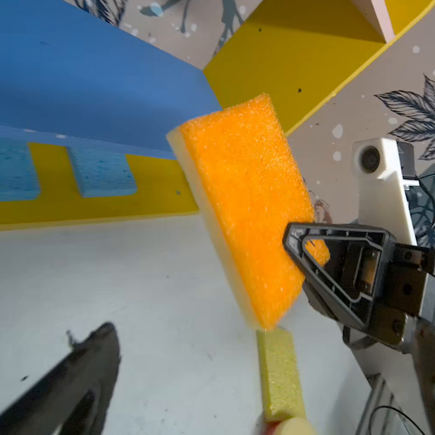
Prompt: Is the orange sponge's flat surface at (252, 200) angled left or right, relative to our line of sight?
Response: right

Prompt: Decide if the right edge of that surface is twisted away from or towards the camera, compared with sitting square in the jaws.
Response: away

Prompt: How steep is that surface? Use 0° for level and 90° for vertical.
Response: 31 degrees

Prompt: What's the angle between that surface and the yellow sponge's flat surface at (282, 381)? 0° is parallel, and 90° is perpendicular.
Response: 31 degrees

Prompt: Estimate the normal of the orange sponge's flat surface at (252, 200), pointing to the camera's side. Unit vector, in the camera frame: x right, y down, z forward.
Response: x=0.53, y=-0.05, z=-0.84

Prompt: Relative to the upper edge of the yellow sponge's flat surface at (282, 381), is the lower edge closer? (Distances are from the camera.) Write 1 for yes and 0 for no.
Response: 1

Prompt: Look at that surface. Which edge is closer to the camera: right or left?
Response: left

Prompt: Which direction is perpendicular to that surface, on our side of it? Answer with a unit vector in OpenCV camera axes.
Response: x=0.62, y=-0.52, z=-0.59

